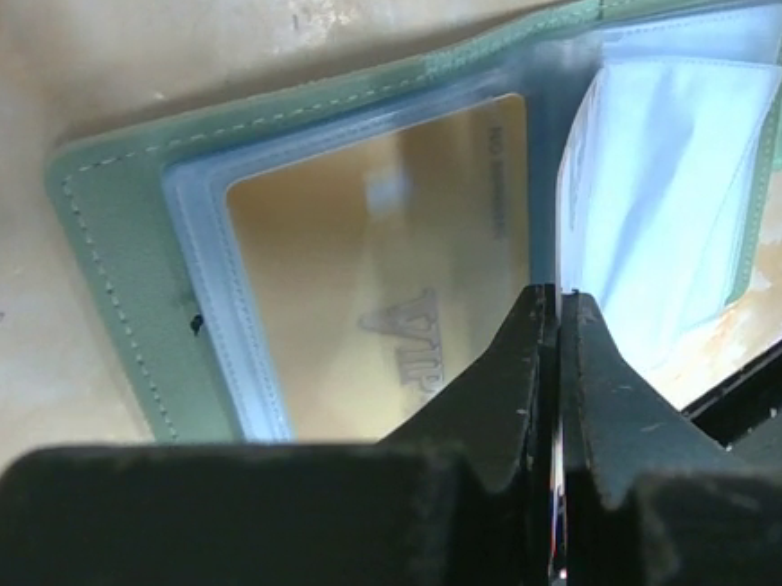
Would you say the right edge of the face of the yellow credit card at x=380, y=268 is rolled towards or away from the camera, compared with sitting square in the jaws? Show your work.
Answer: Normal (right, down, forward): [0.46, 0.50, -0.73]
Line between the fingertips: [0.98, 0.01, -0.21]
Result: Away
